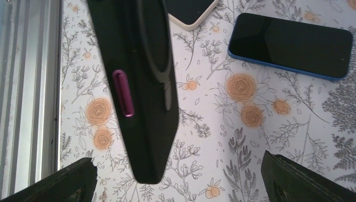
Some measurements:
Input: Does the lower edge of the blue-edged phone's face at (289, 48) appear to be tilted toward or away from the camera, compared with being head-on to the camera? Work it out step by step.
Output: Normal (right, down, forward): [-0.16, -0.26, -0.95]
Result: toward
